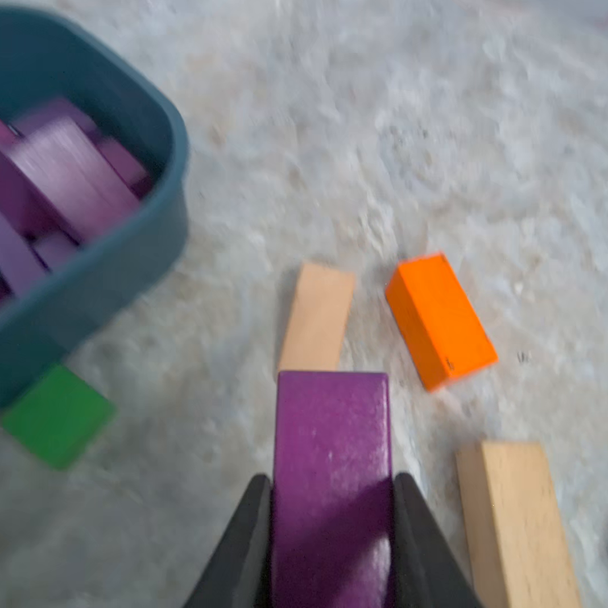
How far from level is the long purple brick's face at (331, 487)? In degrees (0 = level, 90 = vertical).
9°
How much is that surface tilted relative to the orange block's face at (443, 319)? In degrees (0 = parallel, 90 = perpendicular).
8°
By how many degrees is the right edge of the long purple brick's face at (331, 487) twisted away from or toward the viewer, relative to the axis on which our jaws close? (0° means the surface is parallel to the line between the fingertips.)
Away by 4°
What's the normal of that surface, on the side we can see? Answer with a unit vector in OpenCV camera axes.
[0.00, -0.28, -0.96]
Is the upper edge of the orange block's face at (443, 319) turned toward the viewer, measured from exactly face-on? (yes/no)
No
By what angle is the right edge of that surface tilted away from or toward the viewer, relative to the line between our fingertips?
Away by 7°
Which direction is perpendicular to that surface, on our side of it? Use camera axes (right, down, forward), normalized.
[0.05, -0.40, -0.91]
